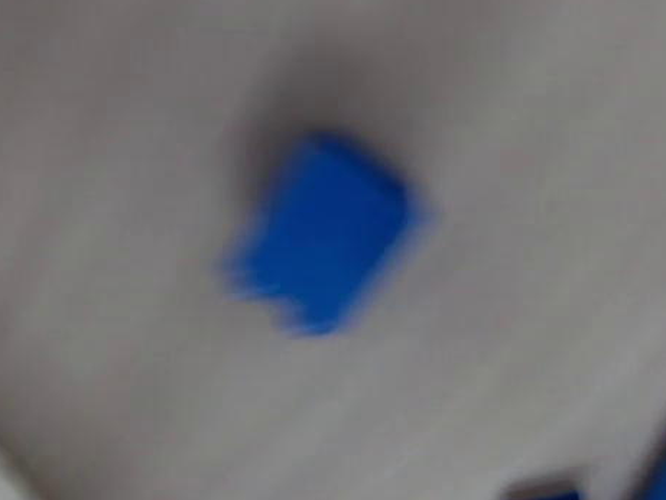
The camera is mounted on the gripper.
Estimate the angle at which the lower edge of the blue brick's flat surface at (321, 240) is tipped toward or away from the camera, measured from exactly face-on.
10° away
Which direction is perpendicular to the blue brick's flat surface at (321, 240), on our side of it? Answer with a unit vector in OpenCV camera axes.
(-0.12, 0.18, -0.98)
